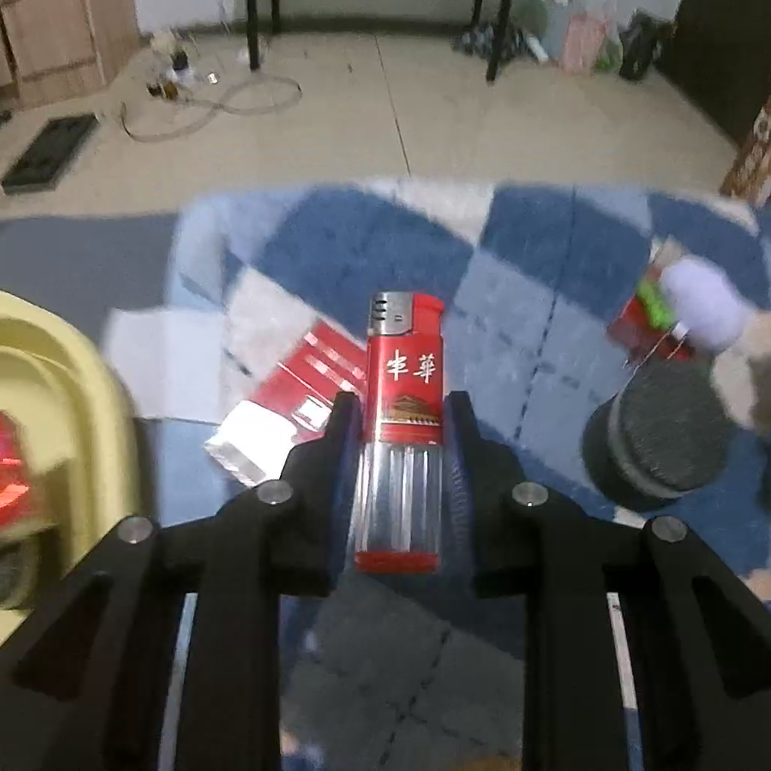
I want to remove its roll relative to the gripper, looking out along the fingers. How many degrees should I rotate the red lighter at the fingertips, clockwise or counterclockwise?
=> Turn it 5 deg counterclockwise
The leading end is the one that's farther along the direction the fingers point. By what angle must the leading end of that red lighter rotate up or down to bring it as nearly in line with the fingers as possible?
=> Turn it 47 deg down
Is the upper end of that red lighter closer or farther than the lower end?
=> Farther
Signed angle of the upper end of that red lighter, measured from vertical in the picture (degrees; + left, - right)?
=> -4
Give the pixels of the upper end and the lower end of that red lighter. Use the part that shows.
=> <410, 291> and <392, 574>
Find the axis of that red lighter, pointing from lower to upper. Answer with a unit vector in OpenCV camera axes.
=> (0.07, -0.96, 0.26)
